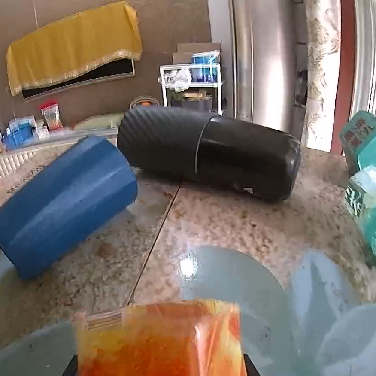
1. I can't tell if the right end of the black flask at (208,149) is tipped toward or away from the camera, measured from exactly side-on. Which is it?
Toward.
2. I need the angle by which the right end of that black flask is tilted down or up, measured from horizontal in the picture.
12 degrees down.
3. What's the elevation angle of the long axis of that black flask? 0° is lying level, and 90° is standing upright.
4 degrees.
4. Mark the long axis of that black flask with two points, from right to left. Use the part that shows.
(297,174) and (116,136)
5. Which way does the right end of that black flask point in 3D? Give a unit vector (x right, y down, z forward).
x=0.91, y=0.23, z=-0.34
